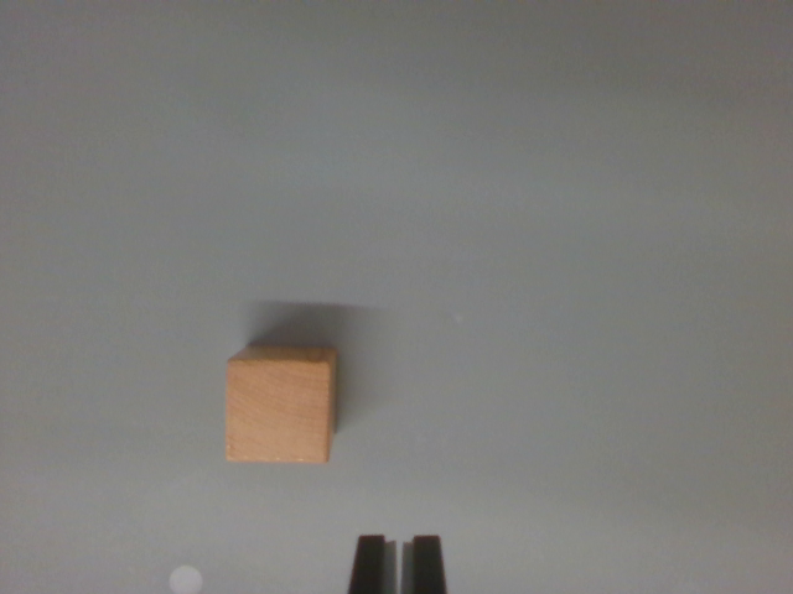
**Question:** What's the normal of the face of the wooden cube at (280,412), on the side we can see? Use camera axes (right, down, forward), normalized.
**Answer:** (0.01, 0.05, -1.00)

